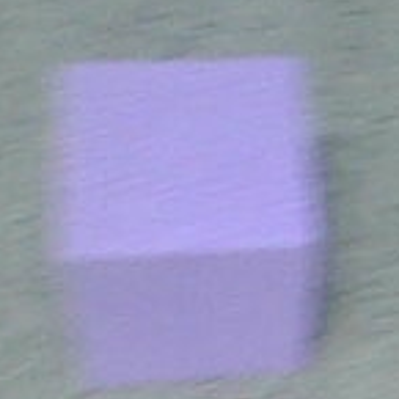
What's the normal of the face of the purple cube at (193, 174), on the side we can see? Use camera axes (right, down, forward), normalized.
x=-0.04, y=-0.62, z=-0.78
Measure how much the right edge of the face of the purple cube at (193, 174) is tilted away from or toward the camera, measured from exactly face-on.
3° toward
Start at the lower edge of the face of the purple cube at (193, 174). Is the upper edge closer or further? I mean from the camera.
Further
